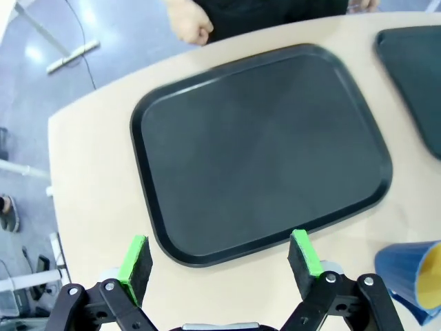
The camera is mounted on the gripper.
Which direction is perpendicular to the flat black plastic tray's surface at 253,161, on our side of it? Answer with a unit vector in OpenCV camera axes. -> x=-0.11, y=-0.22, z=-0.97
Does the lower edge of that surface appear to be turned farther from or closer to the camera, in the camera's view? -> Closer to the camera.
